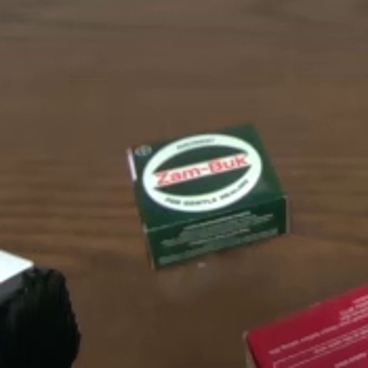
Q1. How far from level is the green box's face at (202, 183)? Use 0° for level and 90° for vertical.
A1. 4°

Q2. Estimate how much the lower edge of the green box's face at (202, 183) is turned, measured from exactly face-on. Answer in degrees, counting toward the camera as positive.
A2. 45

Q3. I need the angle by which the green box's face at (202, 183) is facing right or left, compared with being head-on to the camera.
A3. 8° left

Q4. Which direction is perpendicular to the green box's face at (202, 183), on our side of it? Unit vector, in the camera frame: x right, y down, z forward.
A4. x=-0.11, y=-0.71, z=-0.70

